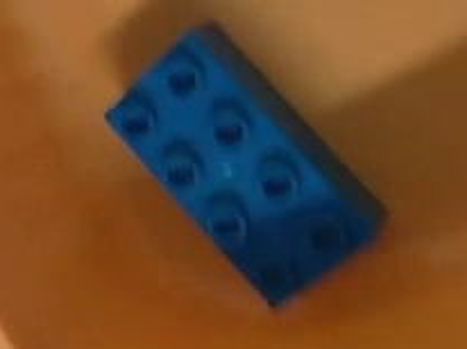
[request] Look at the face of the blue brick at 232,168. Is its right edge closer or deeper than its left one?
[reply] Closer
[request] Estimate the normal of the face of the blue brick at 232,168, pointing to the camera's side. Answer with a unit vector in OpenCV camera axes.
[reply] [-0.21, 0.22, -0.95]
